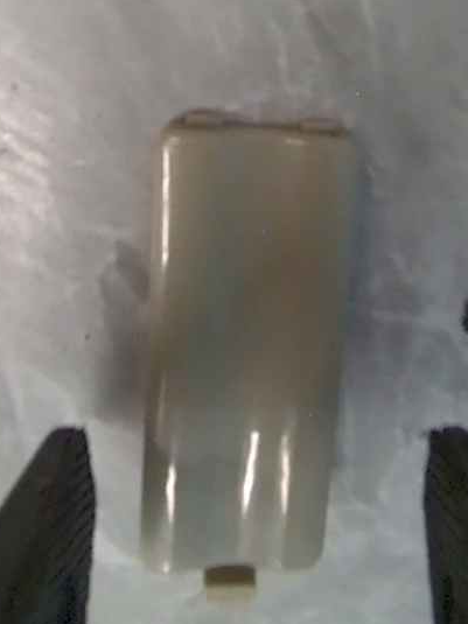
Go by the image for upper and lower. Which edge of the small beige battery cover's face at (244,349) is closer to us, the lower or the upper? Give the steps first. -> Normal (right, down, forward): x=0.01, y=0.51, z=-0.86
Result: The upper edge.
